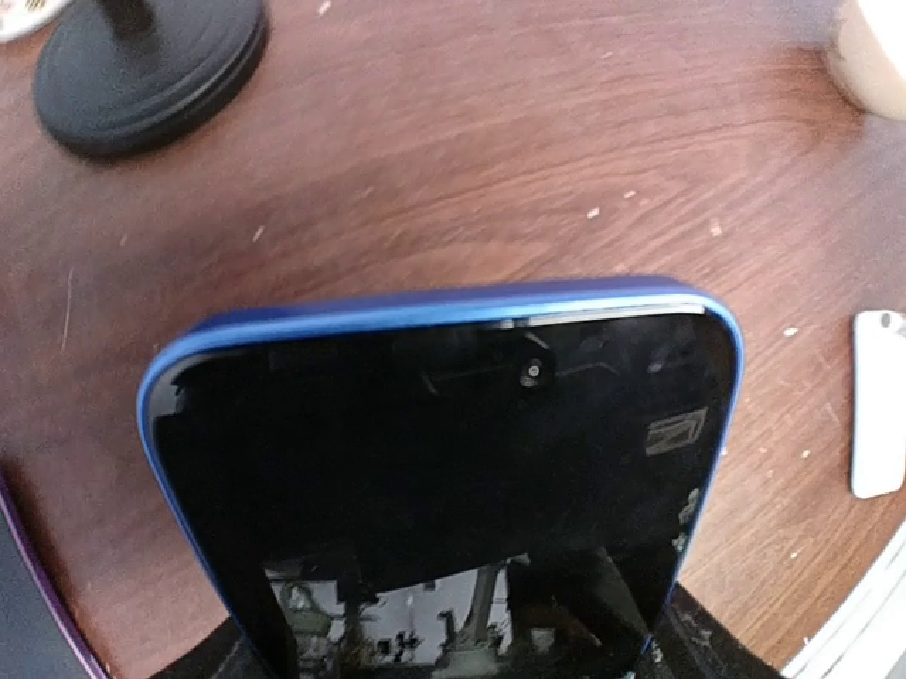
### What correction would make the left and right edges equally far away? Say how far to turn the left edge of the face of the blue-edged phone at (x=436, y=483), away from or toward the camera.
Turn it 4° away from the camera.

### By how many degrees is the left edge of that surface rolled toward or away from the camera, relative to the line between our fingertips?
7° toward.

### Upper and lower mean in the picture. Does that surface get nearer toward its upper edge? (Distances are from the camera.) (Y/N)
Y

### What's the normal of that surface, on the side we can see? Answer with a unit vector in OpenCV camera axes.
(0.09, 0.33, -0.94)

